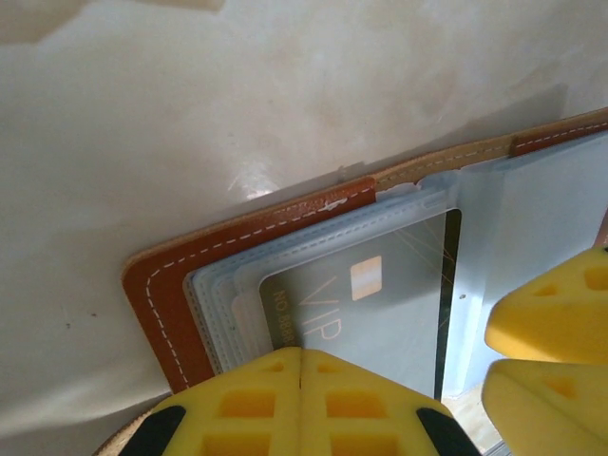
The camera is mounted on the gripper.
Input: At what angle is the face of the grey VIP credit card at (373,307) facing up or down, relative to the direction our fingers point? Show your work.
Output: Normal (right, down, forward): x=0.41, y=0.40, z=-0.82
Fingers: x=-0.01, y=-0.43, z=0.90
Result: 0°
